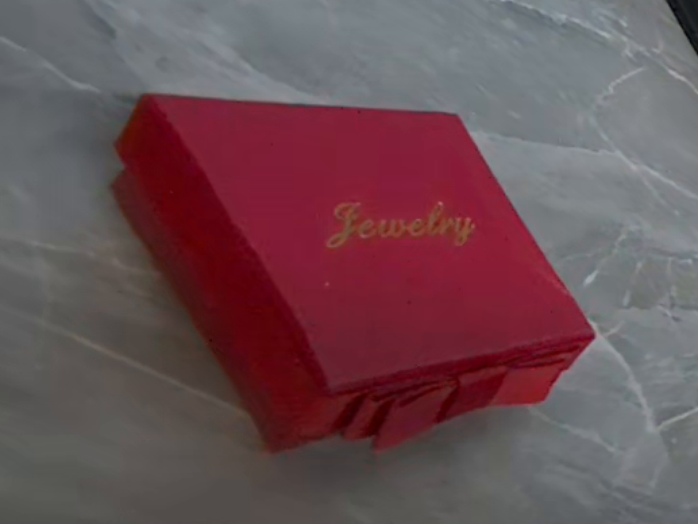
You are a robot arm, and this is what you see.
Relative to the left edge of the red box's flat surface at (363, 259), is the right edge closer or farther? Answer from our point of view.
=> Farther
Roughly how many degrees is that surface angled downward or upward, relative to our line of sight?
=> 41 degrees up
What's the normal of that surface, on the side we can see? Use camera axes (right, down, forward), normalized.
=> x=0.38, y=-0.60, z=-0.70
